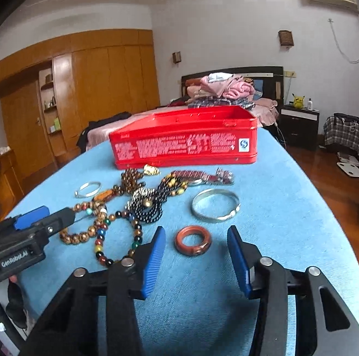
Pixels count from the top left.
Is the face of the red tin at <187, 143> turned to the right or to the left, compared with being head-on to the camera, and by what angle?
to the left by 10 degrees

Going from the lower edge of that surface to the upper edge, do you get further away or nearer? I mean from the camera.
nearer

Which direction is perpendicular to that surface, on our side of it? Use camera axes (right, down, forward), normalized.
[-0.21, 0.48, -0.85]

